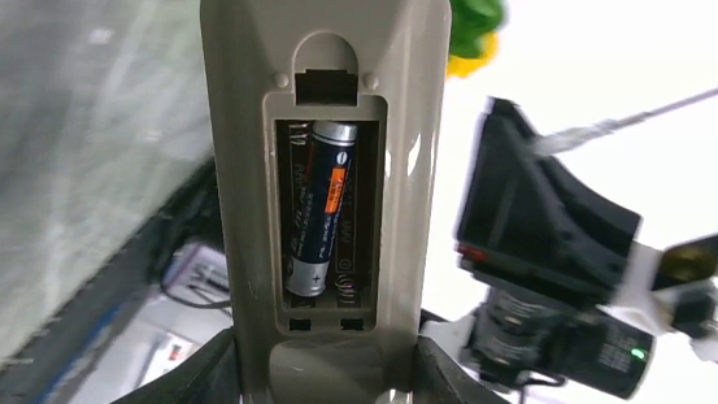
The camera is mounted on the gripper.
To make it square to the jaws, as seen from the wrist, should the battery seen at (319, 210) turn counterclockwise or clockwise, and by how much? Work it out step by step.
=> Ends: upper (338, 121); lower (302, 296)
Axis, lower to upper (right, down, forward): (0.22, -0.93, -0.31)
Fingers: (0.00, -0.66, 0.75)
Result: turn it 13° CCW
